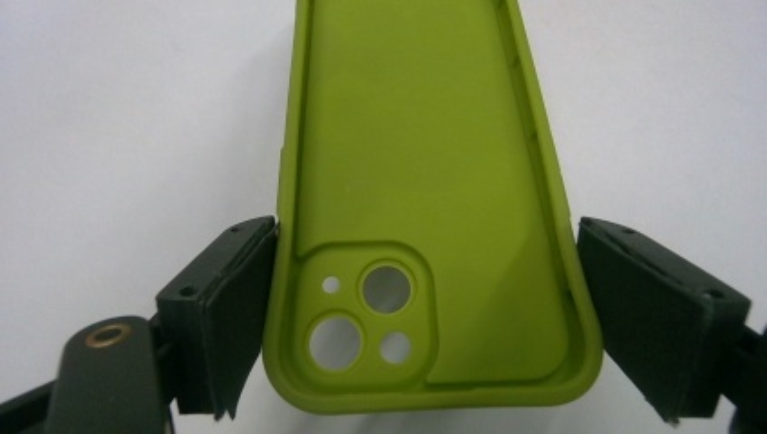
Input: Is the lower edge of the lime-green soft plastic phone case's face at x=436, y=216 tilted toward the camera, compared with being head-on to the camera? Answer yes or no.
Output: yes
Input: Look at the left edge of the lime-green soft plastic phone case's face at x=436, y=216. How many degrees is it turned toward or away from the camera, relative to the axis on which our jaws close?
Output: toward the camera by 1°
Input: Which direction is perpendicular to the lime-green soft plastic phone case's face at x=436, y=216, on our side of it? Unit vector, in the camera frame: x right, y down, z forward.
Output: (0.02, -0.40, -0.91)
